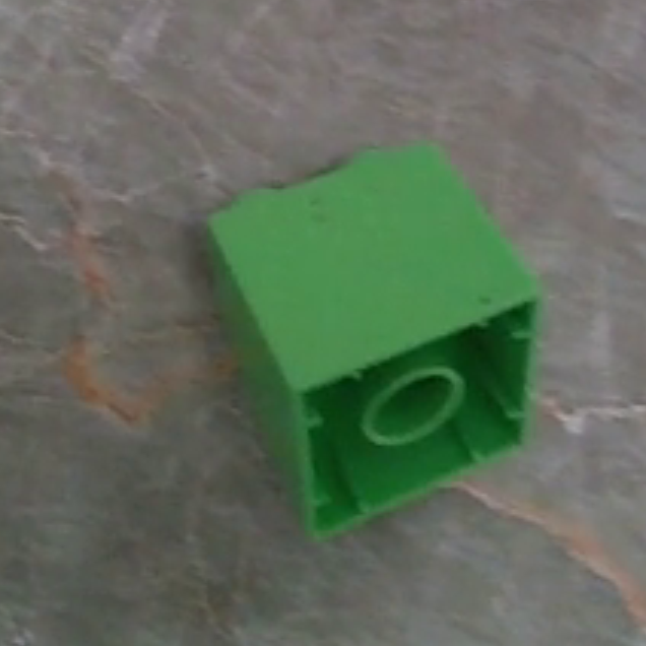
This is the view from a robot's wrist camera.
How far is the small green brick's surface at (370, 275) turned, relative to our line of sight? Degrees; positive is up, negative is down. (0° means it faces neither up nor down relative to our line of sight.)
42
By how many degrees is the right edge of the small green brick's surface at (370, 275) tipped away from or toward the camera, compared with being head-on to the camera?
5 degrees away from the camera
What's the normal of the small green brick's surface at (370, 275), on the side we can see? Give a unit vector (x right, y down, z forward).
(0.04, -0.64, -0.76)
